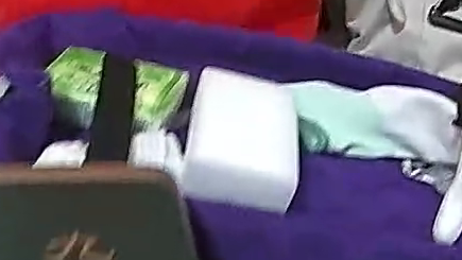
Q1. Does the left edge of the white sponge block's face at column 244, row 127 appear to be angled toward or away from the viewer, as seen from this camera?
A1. Toward the viewer

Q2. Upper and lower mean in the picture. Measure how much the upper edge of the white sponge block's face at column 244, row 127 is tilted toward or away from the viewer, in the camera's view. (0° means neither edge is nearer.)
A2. Away from the viewer by 52°

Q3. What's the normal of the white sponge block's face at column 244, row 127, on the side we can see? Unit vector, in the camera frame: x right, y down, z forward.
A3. (0.27, -0.75, -0.60)

